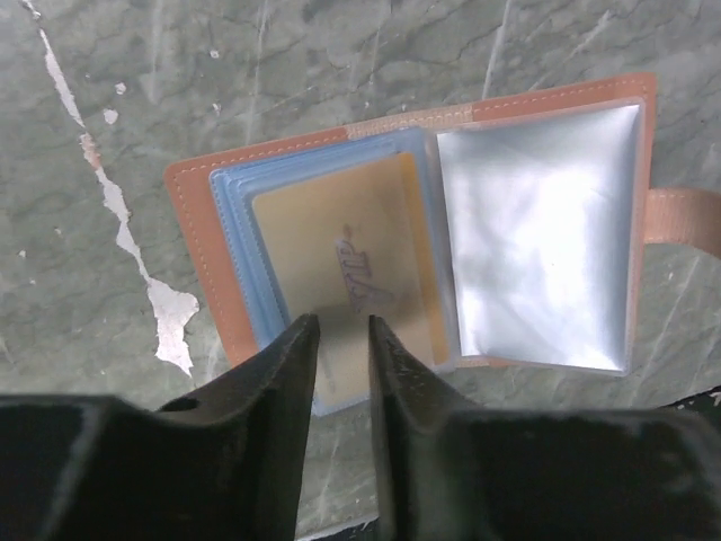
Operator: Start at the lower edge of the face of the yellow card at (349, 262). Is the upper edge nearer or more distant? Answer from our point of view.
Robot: Nearer
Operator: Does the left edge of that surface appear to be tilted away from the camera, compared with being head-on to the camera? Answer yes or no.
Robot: No
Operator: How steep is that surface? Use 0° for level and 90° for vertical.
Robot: 0°
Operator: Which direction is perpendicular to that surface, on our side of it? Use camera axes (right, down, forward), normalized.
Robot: (0.23, 0.35, -0.91)
